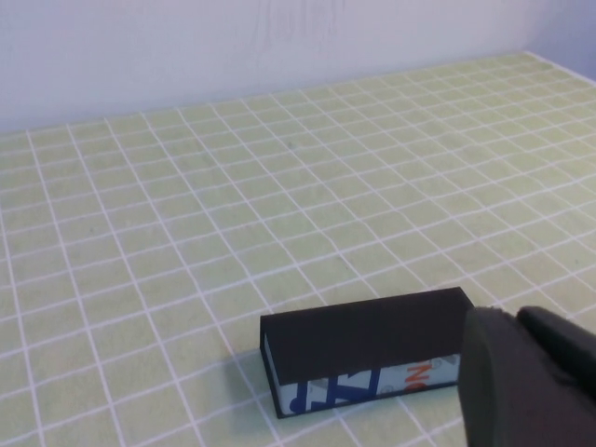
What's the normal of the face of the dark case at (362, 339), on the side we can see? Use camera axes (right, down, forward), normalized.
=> [0.06, -0.78, -0.62]
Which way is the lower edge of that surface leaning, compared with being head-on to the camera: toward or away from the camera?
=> toward the camera
